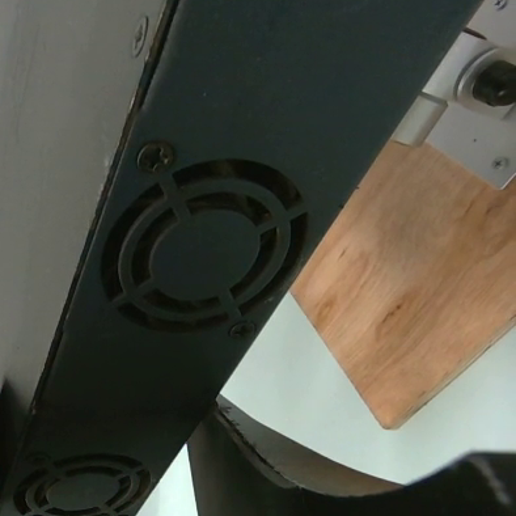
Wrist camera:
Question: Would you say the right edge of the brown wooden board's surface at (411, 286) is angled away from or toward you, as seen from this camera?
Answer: toward

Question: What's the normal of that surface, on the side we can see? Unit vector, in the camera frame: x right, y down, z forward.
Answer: (-0.79, -0.13, -0.59)

